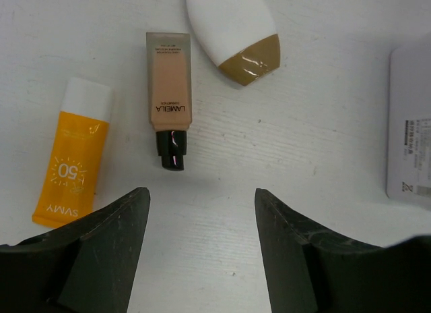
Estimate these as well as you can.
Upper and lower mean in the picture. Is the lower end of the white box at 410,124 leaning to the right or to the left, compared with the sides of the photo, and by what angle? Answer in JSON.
{"direction": "none", "degrees": 0}
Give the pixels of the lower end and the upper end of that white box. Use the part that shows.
410,206 and 410,38
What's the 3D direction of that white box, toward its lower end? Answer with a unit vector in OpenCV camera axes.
[-0.01, 1.00, -0.04]
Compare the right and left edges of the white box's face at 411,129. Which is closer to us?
the right edge
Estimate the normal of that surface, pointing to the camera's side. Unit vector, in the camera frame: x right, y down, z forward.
[-0.99, -0.01, -0.12]
